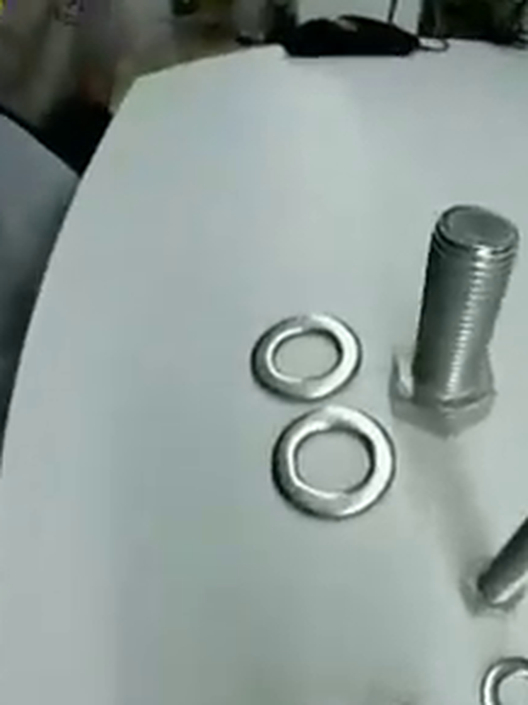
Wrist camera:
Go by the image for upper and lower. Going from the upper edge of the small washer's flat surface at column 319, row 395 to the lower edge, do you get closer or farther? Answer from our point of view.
closer
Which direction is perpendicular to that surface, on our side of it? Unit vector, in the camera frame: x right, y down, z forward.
x=-0.18, y=-0.65, z=-0.74
